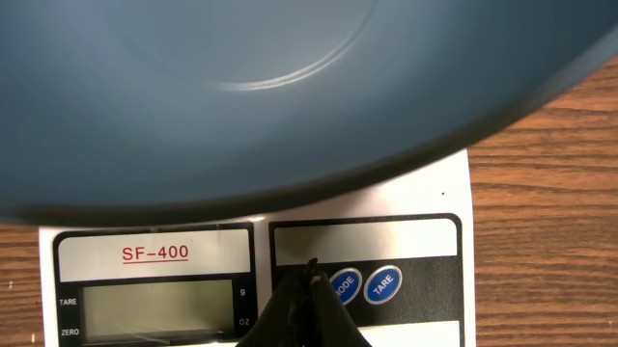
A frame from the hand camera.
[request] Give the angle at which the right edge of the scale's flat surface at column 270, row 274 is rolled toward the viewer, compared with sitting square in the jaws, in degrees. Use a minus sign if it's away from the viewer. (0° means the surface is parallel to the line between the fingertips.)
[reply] -3
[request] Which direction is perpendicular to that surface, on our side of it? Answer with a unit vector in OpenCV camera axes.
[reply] [0.04, 0.00, -1.00]
